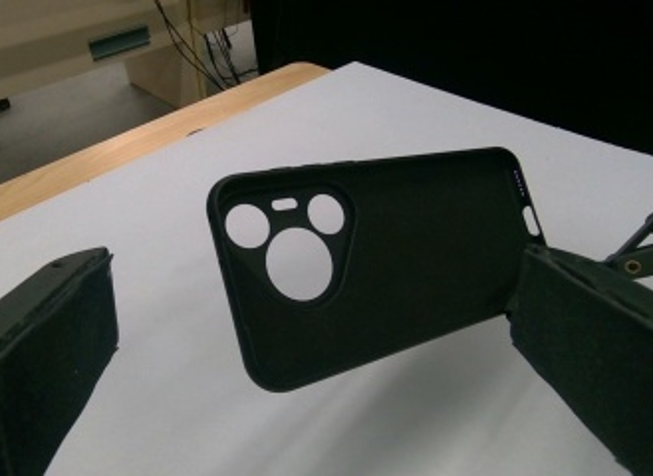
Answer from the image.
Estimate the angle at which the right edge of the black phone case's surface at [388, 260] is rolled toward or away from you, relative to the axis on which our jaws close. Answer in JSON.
{"direction": "away", "degrees": 22}
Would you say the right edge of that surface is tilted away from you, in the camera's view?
Yes
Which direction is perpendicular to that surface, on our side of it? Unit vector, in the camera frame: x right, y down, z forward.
x=0.49, y=-0.26, z=-0.83
